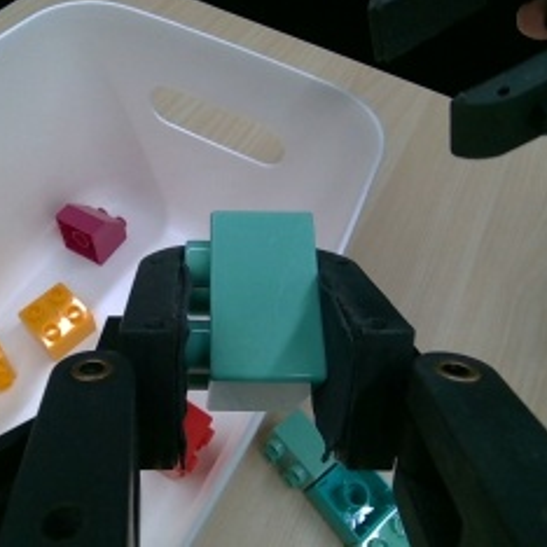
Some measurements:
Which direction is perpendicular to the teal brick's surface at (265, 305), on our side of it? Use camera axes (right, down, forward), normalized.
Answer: [0.11, -0.45, -0.89]
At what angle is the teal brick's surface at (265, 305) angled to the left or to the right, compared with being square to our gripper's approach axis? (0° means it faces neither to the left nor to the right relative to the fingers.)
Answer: To the left by 1°
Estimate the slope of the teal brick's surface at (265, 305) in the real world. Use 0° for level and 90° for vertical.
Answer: 8°
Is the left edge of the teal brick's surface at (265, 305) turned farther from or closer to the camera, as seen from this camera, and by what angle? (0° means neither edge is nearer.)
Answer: Closer to the camera by 6°
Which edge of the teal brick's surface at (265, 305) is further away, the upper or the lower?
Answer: The upper edge
